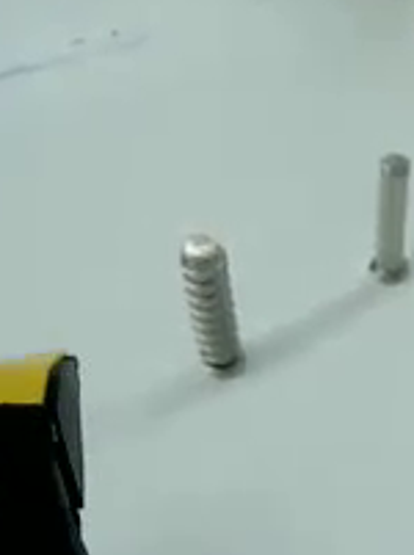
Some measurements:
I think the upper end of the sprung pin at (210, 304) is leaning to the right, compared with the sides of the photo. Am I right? nope
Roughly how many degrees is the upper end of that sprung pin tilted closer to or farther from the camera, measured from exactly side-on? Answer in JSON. {"direction": "closer", "degrees": 45}
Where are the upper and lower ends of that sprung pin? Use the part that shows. (199, 234) and (224, 374)
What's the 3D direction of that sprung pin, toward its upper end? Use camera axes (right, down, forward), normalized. [-0.11, -0.74, -0.66]
